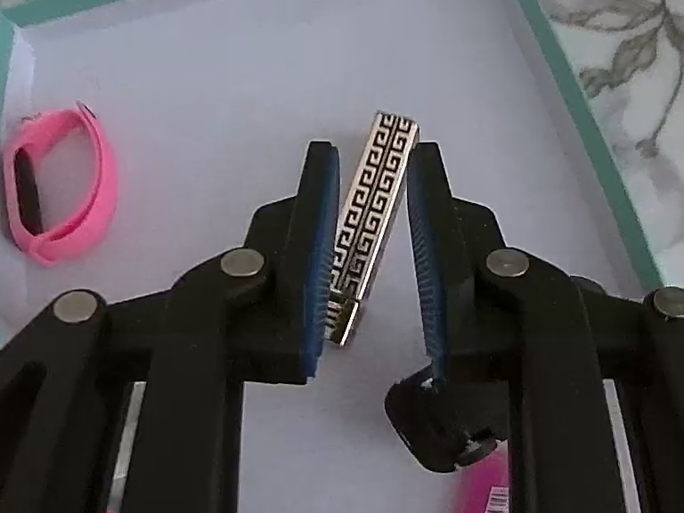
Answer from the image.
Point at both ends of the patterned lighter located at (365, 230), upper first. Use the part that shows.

(397, 115) and (331, 343)

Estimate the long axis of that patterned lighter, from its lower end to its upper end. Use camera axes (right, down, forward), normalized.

(0.28, -0.94, 0.18)

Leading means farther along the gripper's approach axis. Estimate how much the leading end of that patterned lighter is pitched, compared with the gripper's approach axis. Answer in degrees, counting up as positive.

38

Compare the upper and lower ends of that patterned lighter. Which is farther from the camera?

upper

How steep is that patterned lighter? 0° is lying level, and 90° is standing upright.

1 degree

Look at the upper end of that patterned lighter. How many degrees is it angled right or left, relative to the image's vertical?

right by 16 degrees

